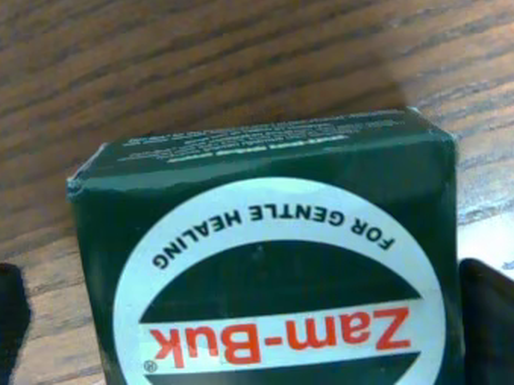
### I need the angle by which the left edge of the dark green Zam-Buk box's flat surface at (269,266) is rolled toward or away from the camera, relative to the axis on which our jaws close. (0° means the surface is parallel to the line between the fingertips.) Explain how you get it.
Normal (right, down, forward): x=0.03, y=0.33, z=-0.94
Line between the fingertips: x=1.00, y=0.01, z=0.06
Result: Away by 1 deg

